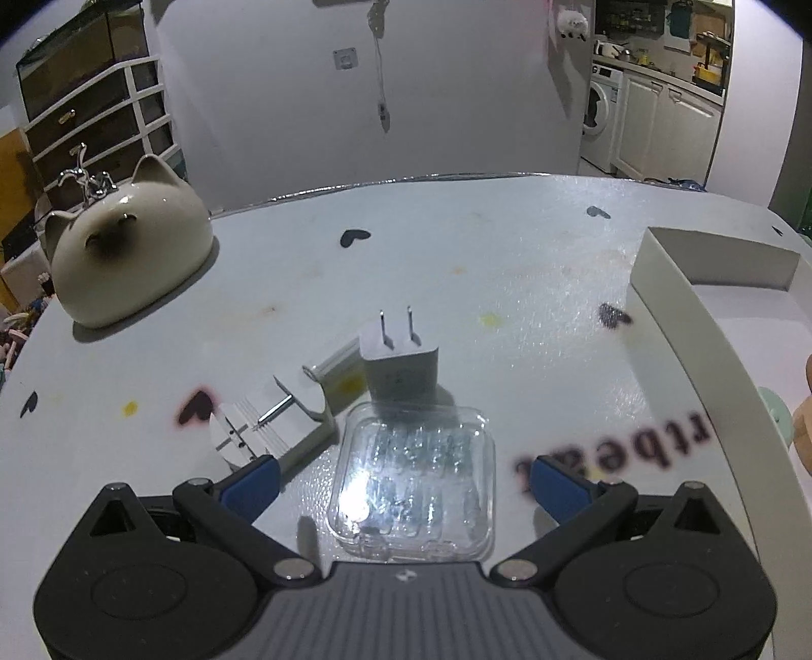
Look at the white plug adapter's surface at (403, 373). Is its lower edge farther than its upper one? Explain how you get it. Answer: Normal (right, down, forward): (0.11, 0.68, -0.73)
Result: yes
